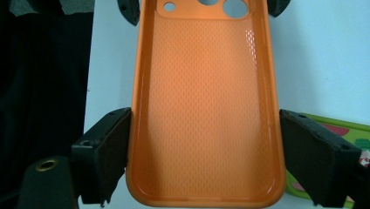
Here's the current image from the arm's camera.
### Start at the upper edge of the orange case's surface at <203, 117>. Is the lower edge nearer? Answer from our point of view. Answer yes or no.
Yes.

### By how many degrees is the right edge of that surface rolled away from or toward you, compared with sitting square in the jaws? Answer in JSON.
{"direction": "toward", "degrees": 1}

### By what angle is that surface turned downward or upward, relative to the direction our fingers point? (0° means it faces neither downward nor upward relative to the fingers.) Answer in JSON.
{"direction": "up", "degrees": 33}

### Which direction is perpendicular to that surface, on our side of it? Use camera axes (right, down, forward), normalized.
[-0.01, -0.28, -0.96]

